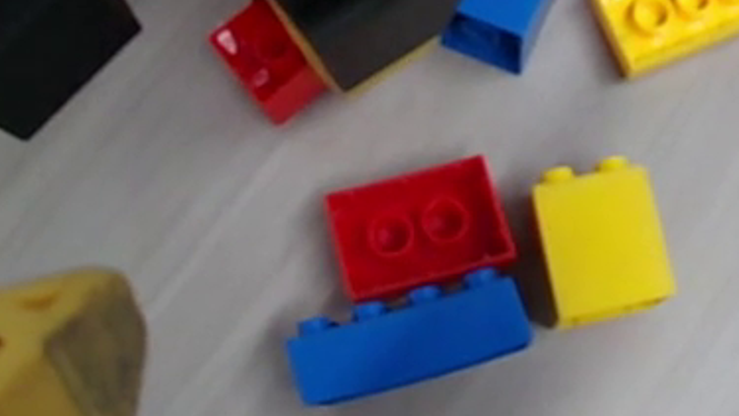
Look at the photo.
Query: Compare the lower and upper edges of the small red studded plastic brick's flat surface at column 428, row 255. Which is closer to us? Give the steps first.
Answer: Normal (right, down, forward): (-0.14, -0.30, -0.94)
Result: the lower edge
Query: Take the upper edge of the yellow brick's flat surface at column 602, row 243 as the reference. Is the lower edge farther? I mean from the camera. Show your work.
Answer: Normal (right, down, forward): (-0.15, -0.23, -0.96)
Result: nope
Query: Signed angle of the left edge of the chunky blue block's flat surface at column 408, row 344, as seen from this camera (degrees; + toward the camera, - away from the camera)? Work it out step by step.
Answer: Normal (right, down, forward): (-0.13, -0.18, -0.97)
Result: -5
